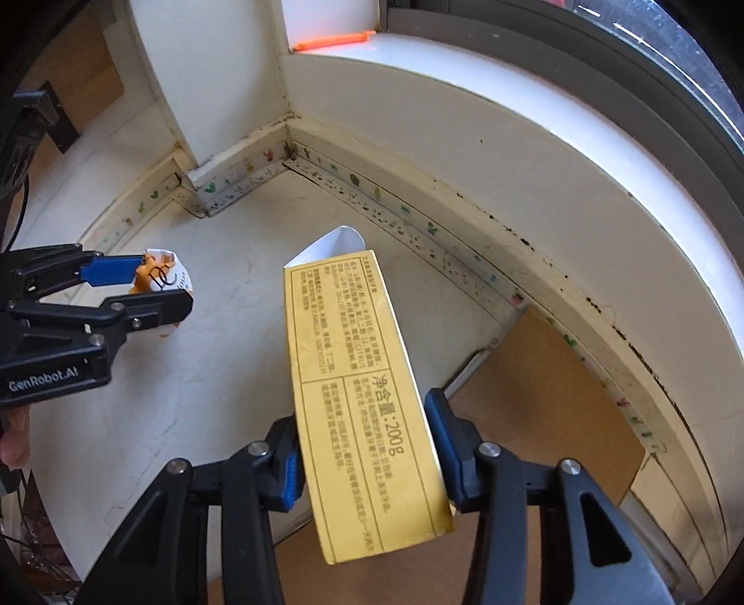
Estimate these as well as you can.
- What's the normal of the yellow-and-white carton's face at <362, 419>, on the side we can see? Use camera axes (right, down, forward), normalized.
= (0.01, -0.58, -0.81)
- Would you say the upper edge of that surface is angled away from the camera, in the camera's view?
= Yes
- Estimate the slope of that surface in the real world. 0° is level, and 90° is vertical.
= 10 deg
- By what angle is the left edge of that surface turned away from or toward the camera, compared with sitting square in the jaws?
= 0 deg
